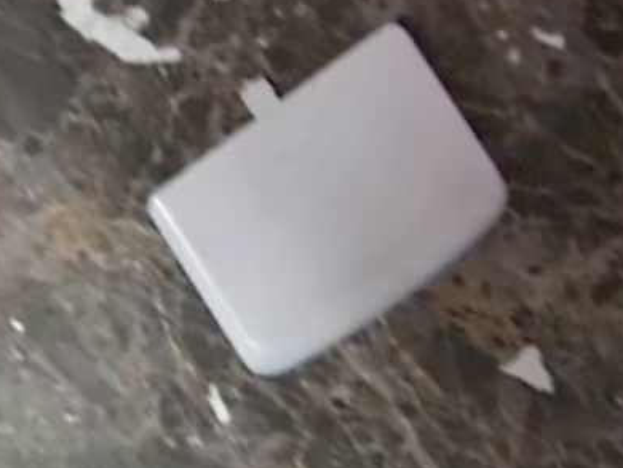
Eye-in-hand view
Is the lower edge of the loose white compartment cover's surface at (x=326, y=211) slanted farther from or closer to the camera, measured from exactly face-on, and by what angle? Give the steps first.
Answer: Normal (right, down, forward): (0.13, 0.15, -0.98)
Result: 8° farther
